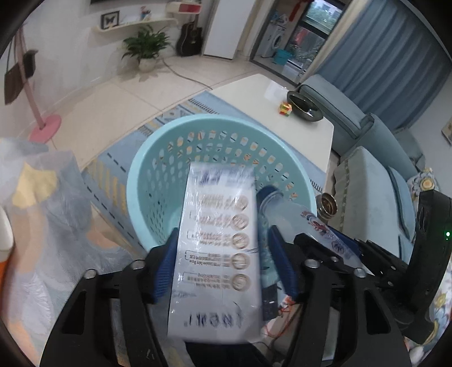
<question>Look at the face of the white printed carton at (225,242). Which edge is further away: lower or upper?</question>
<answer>Upper</answer>
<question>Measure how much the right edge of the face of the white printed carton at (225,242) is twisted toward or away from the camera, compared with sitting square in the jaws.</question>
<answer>Away by 5°</answer>
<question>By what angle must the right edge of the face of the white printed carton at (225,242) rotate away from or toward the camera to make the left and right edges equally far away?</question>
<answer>Turn it toward the camera by 6°</answer>
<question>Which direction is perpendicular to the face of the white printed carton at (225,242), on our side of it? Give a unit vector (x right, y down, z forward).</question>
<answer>[0.10, -0.56, -0.82]</answer>
